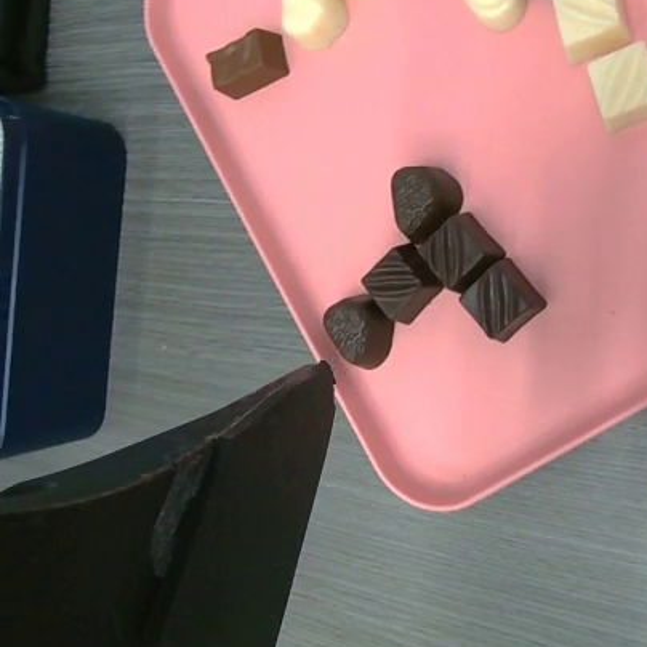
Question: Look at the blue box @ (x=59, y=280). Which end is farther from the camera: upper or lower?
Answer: the lower end

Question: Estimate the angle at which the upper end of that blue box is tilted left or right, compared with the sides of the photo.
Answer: 0°

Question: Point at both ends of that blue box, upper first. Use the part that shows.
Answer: (x=58, y=107) and (x=60, y=450)

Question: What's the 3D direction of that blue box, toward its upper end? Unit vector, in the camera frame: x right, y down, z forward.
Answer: x=0.06, y=-0.97, z=-0.23

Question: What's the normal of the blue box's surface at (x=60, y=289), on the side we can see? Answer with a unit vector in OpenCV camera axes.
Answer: x=0.80, y=0.19, z=-0.57

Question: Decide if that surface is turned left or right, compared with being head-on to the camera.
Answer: right

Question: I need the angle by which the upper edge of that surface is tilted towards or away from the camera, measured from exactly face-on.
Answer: 11° towards the camera

